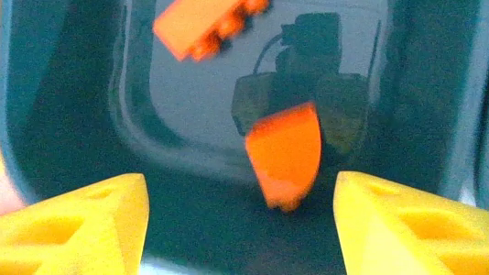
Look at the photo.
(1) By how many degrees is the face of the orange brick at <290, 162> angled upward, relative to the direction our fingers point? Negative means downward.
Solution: 27
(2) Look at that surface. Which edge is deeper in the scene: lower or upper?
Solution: lower
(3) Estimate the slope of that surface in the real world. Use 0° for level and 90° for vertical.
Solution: 4°
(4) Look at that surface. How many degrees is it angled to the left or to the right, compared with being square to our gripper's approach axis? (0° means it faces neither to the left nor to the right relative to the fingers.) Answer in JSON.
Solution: {"direction": "left", "degrees": 11}
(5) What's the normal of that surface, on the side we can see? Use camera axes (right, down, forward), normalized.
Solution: (-0.15, 0.20, -0.97)
